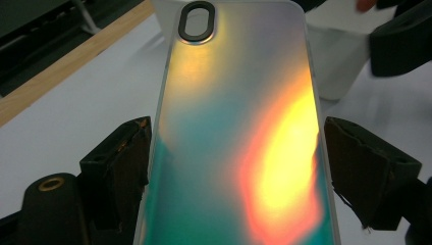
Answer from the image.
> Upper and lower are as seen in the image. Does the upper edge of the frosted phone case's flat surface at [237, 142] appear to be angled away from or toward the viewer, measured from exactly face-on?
Away from the viewer
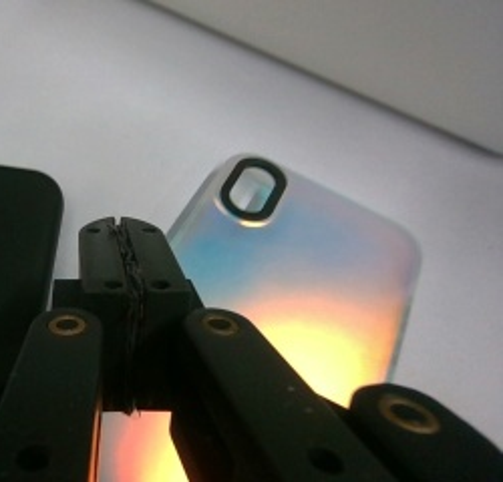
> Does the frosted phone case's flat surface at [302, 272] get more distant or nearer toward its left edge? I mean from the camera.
Nearer
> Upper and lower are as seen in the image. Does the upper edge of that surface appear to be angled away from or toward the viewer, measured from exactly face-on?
Away from the viewer
